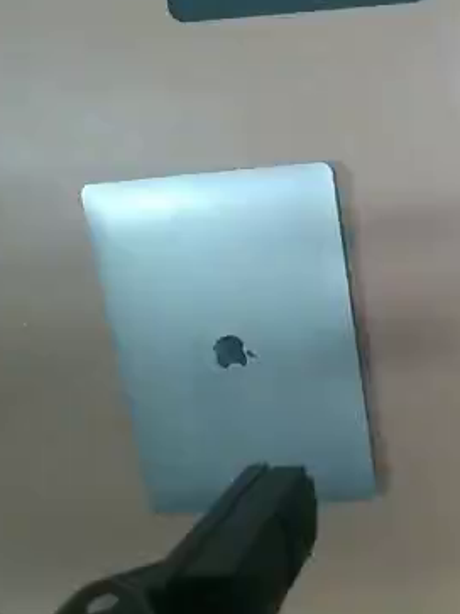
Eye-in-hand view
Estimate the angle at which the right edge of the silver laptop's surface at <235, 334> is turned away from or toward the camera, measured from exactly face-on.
24 degrees toward
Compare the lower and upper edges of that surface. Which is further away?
lower
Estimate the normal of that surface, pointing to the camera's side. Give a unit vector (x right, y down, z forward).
x=-0.40, y=0.23, z=-0.89
